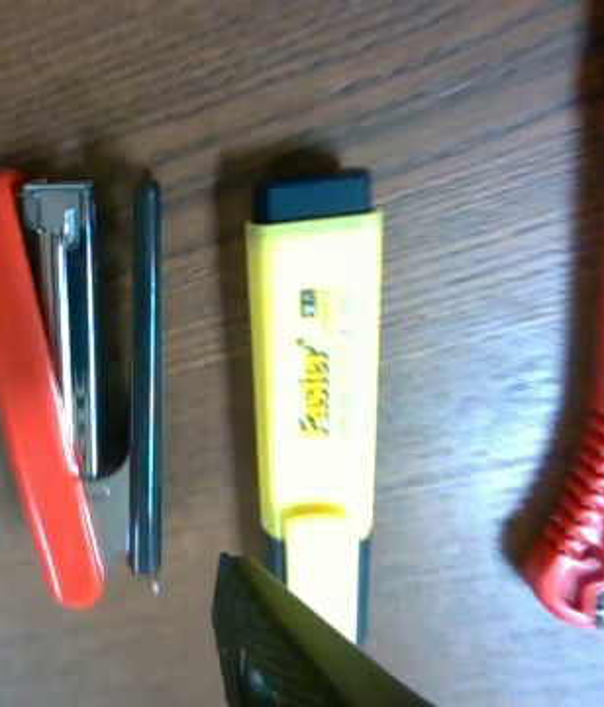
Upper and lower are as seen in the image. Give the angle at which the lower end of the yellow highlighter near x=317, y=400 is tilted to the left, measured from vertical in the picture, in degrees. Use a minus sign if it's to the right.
-1
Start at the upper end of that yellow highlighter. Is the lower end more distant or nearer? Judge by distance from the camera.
more distant
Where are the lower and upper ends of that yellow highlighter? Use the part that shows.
x=319, y=636 and x=312, y=175
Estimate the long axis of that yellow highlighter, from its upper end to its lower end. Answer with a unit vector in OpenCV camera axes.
[0.02, 0.94, 0.35]
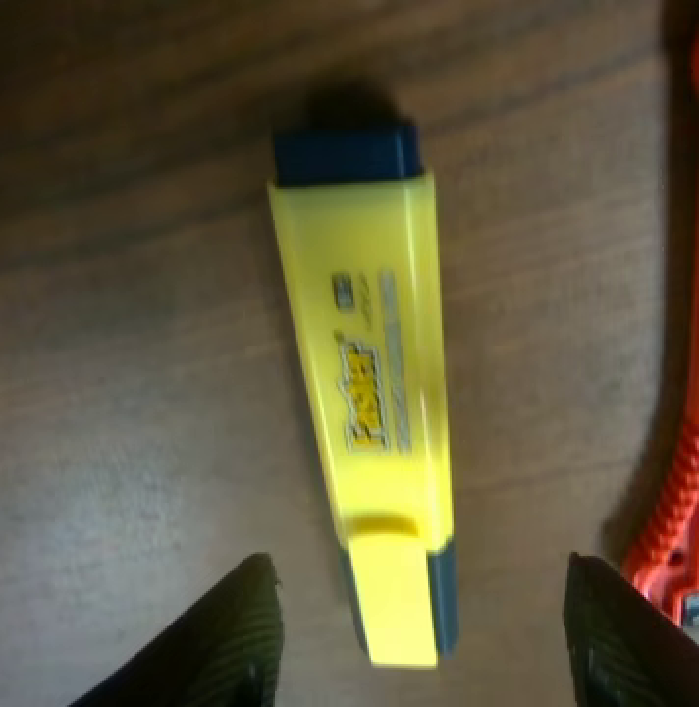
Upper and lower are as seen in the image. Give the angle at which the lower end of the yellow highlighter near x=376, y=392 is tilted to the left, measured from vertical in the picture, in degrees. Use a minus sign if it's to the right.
-7
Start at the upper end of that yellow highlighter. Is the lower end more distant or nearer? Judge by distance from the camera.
more distant
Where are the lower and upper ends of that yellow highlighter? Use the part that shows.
x=409, y=670 and x=344, y=126
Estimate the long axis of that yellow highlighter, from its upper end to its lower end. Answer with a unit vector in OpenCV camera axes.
[0.12, 0.88, 0.46]
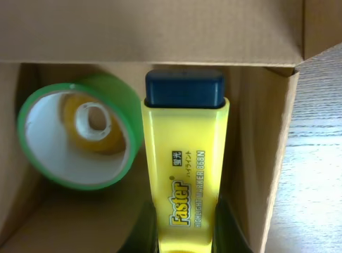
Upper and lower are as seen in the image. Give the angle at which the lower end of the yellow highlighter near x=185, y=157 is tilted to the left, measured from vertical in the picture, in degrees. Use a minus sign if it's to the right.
0
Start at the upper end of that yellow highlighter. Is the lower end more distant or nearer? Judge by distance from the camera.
more distant
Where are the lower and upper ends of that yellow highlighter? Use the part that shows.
x=185, y=252 and x=186, y=70
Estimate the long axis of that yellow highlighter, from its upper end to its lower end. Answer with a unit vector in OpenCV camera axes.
[0.02, 0.92, 0.39]
